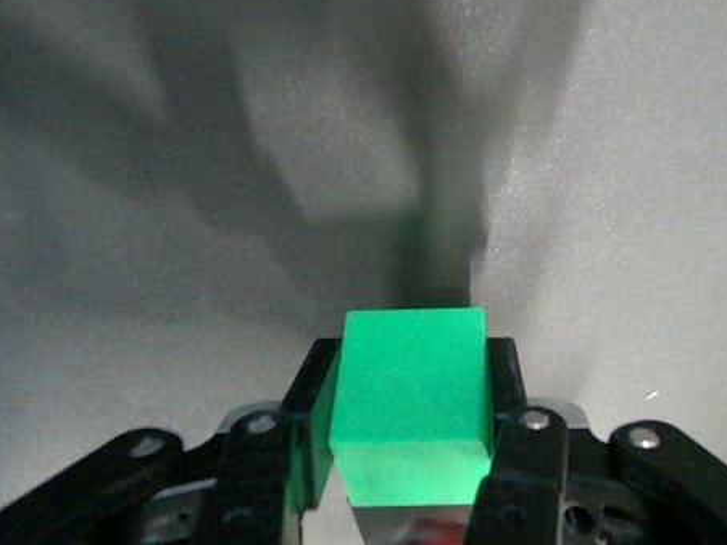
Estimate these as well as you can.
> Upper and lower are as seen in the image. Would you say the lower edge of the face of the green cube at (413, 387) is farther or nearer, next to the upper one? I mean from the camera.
Nearer.
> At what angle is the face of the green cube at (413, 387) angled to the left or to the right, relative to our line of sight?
4 deg to the left.
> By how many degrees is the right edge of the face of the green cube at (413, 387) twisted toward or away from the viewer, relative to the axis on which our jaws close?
0 deg.
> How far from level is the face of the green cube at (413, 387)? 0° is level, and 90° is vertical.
86 deg.
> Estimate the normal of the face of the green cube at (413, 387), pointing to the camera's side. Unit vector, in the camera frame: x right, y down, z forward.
(-0.12, -0.61, -0.79)
